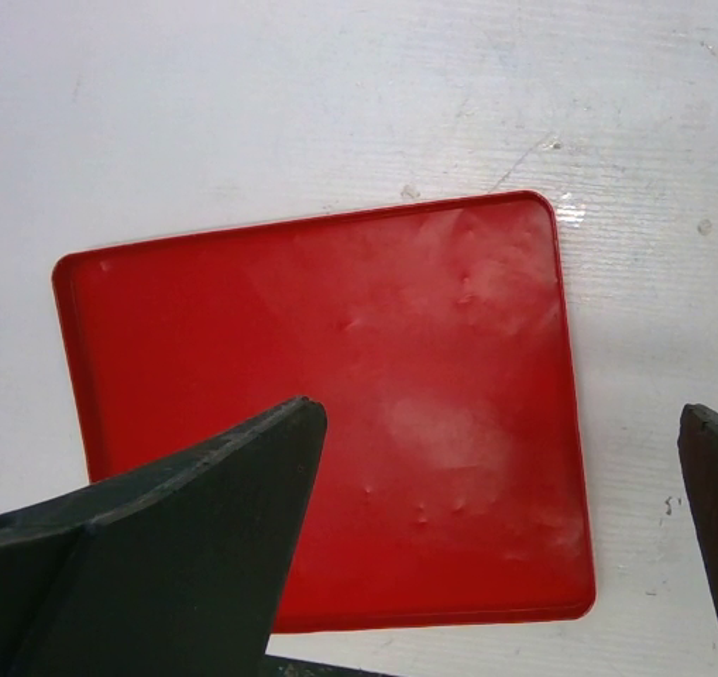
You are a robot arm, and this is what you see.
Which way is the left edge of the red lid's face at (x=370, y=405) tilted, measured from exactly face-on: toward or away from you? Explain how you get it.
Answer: Normal (right, down, forward): (-0.35, 0.07, -0.94)
Result: Away.
